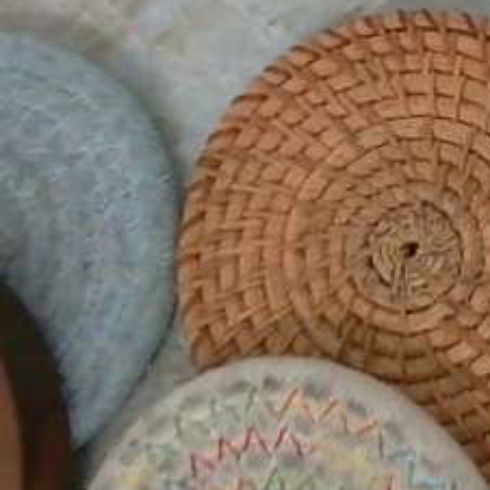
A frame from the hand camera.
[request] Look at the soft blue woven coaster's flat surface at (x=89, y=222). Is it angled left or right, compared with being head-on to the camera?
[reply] Left.
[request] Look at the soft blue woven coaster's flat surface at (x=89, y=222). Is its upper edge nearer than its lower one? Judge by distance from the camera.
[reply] No.
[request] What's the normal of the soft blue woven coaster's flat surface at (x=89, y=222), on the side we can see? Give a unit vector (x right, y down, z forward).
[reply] (-0.55, -0.13, -0.82)
